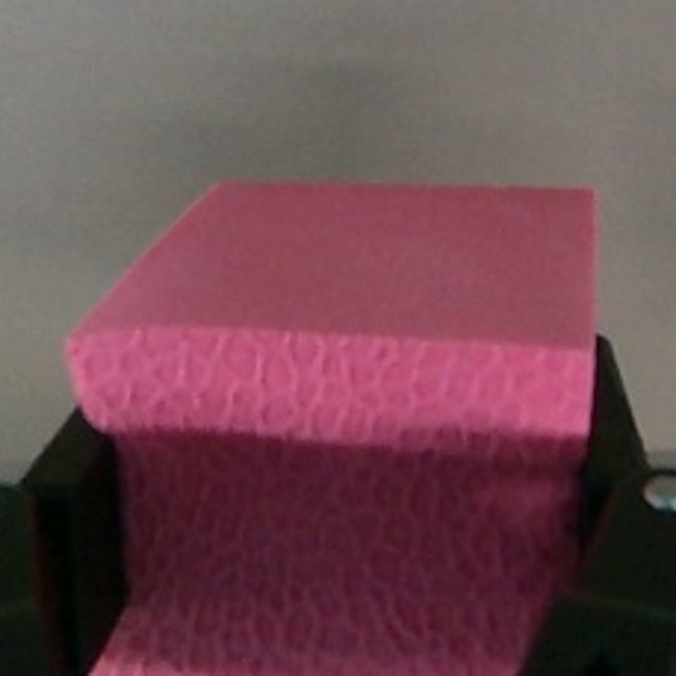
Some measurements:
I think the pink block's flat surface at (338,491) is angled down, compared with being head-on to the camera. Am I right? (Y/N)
Y
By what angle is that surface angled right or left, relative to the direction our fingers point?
left by 7 degrees
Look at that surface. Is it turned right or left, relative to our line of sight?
left
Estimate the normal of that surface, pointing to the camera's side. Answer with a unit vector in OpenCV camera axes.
(-0.20, 0.38, -0.90)
